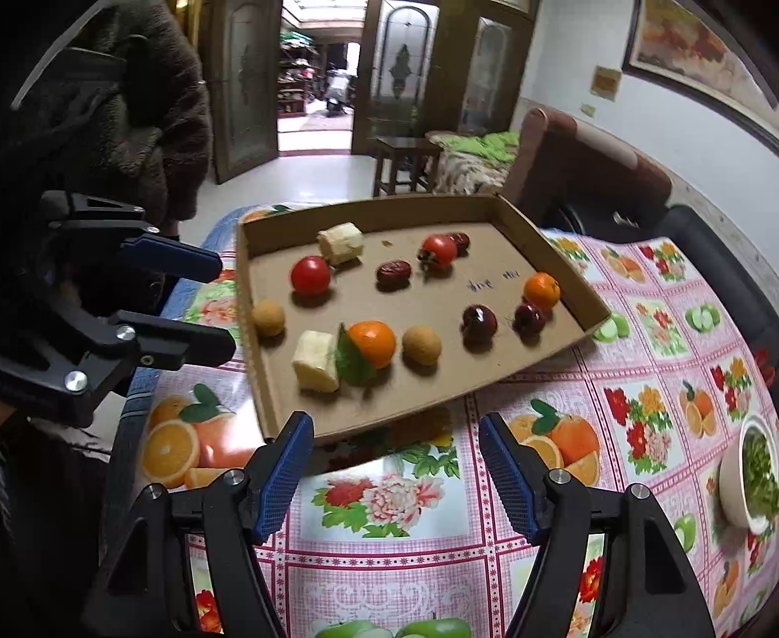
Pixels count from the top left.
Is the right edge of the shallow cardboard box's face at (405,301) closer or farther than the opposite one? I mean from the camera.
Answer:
farther
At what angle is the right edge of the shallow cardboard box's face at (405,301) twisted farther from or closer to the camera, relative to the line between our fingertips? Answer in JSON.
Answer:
{"direction": "farther", "degrees": 7}
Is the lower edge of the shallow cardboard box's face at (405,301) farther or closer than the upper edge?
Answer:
closer
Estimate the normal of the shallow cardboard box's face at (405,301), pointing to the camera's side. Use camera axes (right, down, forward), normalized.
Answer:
x=0.12, y=-0.64, z=-0.76
